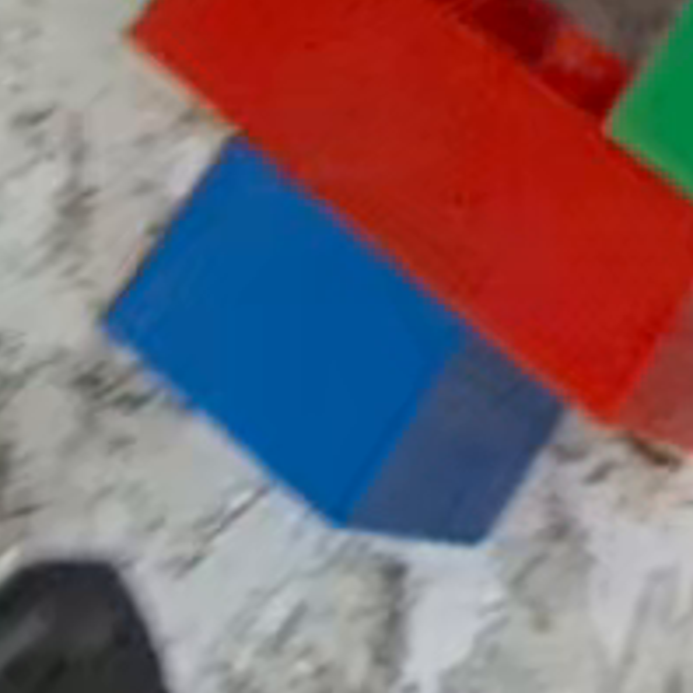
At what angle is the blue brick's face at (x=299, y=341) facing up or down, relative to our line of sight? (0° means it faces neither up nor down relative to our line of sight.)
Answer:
up by 8°
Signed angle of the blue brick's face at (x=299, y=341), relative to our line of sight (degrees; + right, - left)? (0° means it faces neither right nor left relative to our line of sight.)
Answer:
-27
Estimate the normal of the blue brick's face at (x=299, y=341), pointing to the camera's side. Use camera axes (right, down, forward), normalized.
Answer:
[-0.44, -0.12, -0.89]
